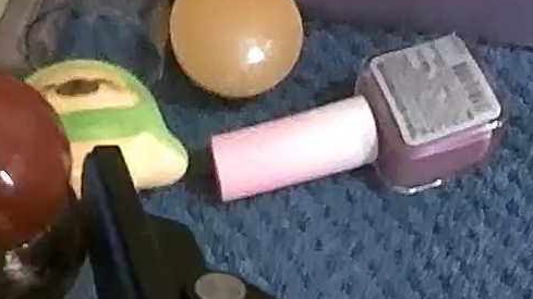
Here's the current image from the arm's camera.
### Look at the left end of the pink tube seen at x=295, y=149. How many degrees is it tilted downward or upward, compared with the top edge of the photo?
Downward by 16 deg

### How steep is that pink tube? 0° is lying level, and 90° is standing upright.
3 deg

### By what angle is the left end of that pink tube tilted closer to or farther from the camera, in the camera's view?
Closer to the camera by 10 deg

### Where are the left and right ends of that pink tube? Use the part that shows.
x=214, y=172 and x=376, y=124

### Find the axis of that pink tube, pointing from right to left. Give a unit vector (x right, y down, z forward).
(-0.96, 0.25, -0.12)

